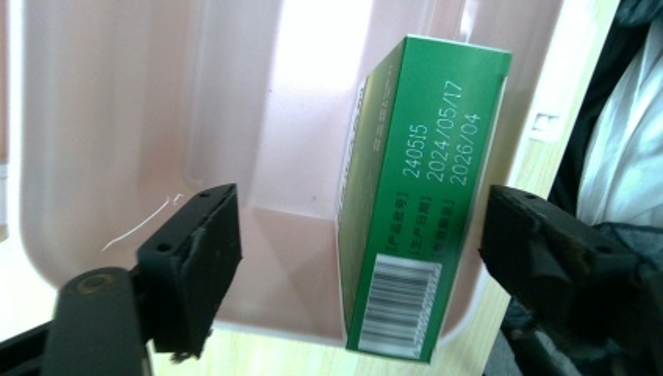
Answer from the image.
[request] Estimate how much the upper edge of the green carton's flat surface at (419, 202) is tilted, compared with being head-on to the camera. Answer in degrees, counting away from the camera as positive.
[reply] -15
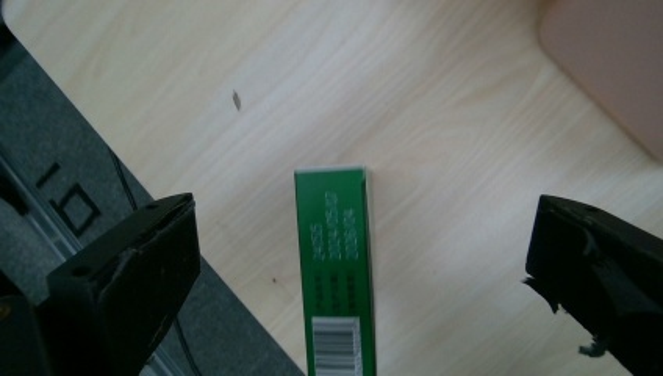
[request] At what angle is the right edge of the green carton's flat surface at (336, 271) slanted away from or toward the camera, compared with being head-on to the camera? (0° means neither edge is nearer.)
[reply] Toward the camera by 7°
